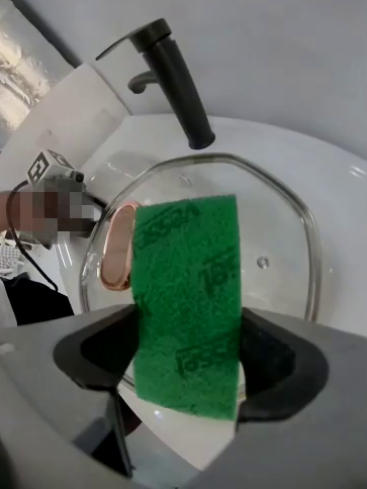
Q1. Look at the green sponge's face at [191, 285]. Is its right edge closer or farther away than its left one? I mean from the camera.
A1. Closer.

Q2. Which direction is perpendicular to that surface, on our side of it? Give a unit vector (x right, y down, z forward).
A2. x=-0.21, y=-0.12, z=-0.97

